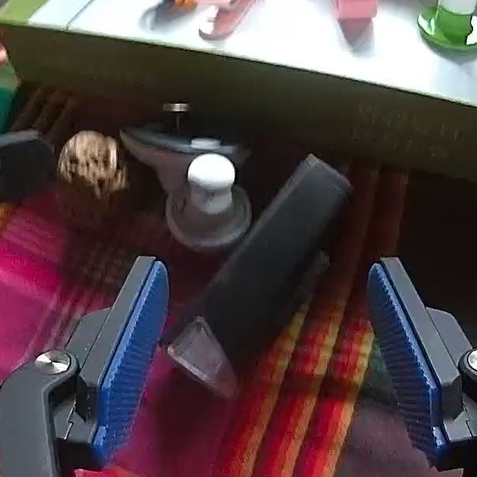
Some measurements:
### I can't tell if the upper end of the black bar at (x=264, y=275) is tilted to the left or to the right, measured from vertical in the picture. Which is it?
Right.

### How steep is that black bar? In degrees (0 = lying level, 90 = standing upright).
9°.

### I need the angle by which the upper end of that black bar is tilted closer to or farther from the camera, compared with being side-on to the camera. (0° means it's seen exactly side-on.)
Farther by 11°.

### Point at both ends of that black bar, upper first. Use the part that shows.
(x=334, y=168) and (x=193, y=379)

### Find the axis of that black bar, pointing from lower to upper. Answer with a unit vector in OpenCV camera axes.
x=0.56, y=-0.80, z=0.21

